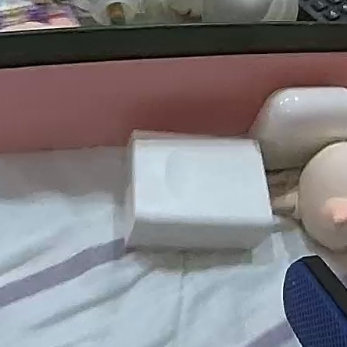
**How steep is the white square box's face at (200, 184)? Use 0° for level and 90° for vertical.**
4°

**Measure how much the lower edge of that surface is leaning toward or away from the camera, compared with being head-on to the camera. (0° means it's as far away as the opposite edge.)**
29° toward

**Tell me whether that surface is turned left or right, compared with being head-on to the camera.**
right

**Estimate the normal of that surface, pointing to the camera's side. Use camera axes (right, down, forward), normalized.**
(0.21, -0.49, -0.85)

